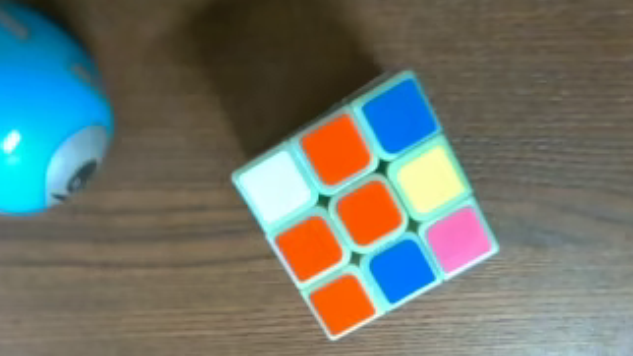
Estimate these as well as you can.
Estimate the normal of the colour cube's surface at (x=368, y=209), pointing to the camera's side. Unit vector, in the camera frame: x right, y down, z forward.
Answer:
x=-0.01, y=0.13, z=-0.99
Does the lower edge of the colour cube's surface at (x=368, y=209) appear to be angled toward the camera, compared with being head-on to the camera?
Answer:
no
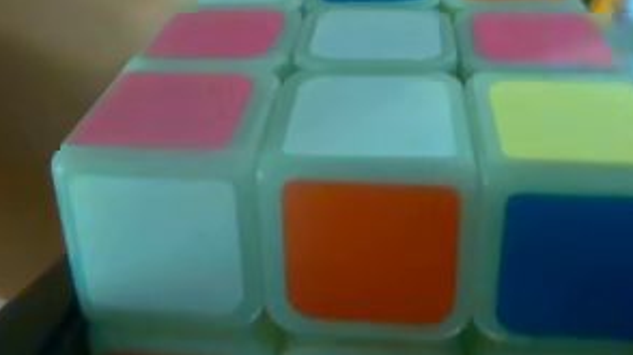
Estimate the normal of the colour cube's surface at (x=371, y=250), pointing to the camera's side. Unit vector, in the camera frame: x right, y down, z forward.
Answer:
x=-0.08, y=0.57, z=-0.82
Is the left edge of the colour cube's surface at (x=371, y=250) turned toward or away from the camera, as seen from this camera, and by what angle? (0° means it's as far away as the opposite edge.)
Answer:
1 degree away
